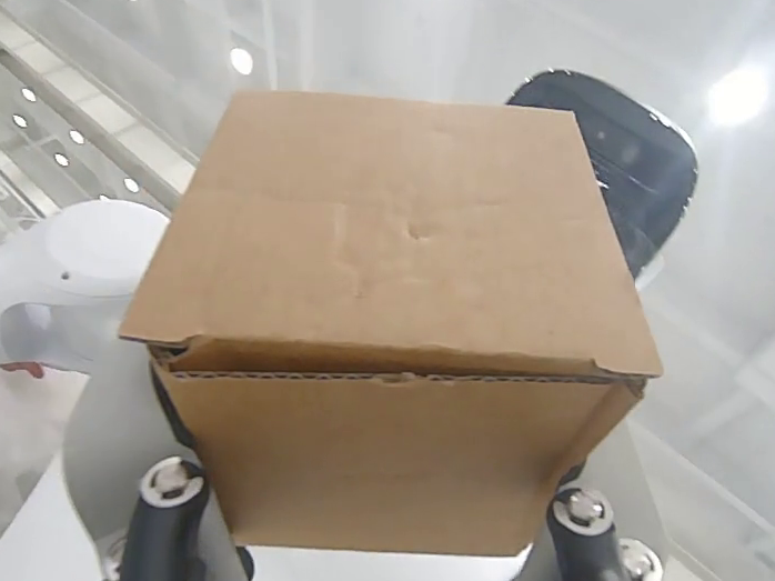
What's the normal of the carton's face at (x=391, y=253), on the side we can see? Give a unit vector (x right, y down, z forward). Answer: x=0.06, y=-0.71, z=-0.71
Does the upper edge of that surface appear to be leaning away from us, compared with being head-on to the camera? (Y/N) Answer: Y
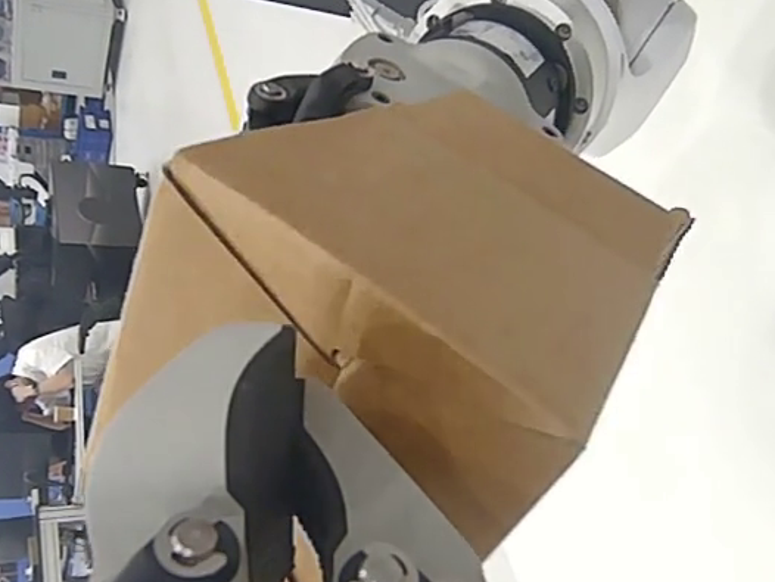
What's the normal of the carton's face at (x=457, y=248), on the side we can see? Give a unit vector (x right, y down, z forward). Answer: x=0.35, y=-0.71, z=-0.61
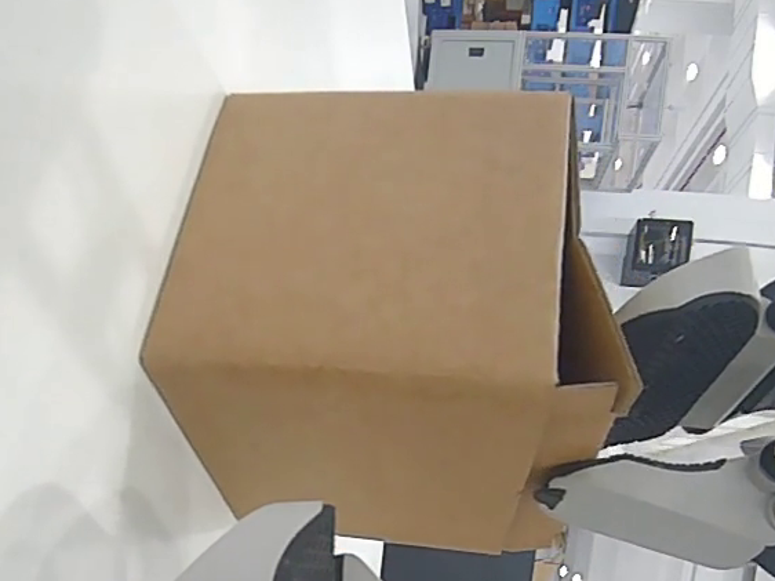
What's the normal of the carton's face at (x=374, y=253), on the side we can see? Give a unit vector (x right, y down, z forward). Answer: x=-0.04, y=-0.68, z=-0.73
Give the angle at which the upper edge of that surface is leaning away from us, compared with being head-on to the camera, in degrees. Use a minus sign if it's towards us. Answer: 46
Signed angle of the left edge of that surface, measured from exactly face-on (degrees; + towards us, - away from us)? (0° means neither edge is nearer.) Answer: -5
